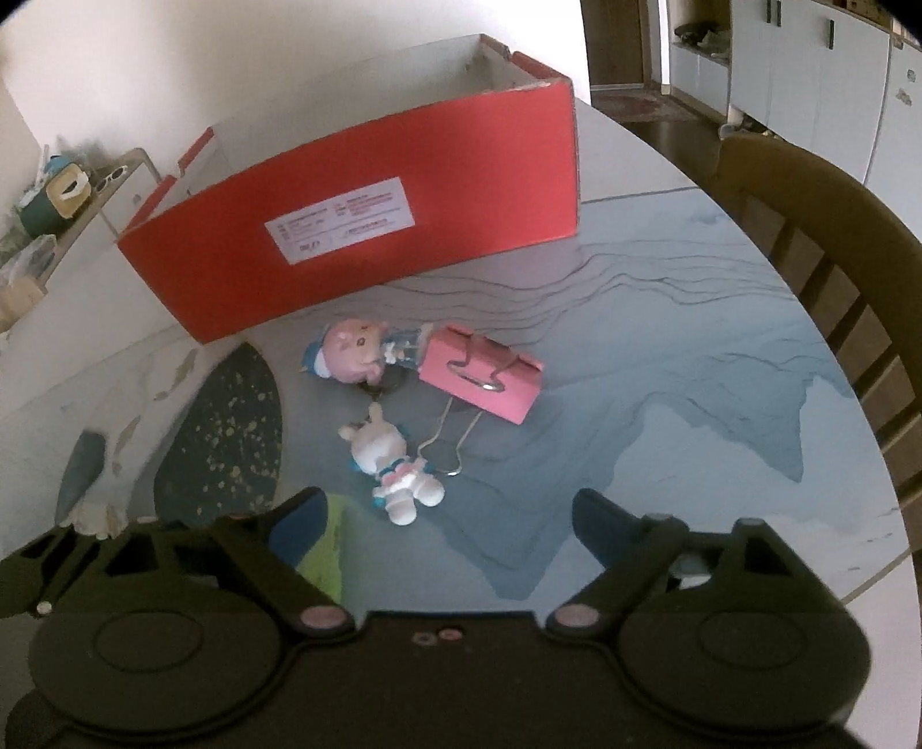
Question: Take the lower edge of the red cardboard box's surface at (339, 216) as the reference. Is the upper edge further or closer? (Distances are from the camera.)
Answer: closer

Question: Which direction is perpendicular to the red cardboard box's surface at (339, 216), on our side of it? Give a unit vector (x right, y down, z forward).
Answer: x=0.17, y=0.82, z=-0.54

